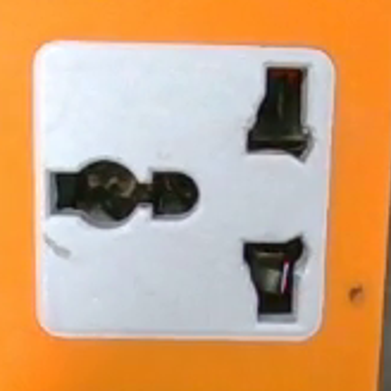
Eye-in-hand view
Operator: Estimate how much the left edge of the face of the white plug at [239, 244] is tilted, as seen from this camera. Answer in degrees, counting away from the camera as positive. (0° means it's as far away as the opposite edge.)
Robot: -3
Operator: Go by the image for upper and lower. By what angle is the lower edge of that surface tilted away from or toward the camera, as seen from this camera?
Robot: away from the camera by 10 deg
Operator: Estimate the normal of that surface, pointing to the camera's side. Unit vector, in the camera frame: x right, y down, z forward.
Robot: x=0.01, y=0.13, z=-0.99
